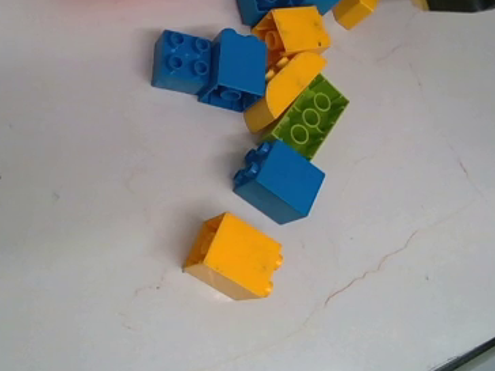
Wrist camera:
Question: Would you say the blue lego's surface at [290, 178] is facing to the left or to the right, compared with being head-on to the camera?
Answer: to the right

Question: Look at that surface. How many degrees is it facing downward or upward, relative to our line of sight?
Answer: 14 deg upward

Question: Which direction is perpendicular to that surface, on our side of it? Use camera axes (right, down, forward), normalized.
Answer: x=0.45, y=-0.19, z=-0.87

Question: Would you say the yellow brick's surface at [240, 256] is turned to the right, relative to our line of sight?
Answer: yes

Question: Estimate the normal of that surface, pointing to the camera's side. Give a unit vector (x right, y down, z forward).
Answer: x=0.41, y=-0.20, z=-0.89

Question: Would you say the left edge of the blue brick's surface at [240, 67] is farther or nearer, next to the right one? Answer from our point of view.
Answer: nearer

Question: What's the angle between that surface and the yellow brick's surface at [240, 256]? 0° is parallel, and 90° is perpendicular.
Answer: 3 deg

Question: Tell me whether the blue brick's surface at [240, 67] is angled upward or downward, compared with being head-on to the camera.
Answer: upward

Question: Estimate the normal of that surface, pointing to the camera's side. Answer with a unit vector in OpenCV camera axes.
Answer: x=0.45, y=-0.20, z=-0.87

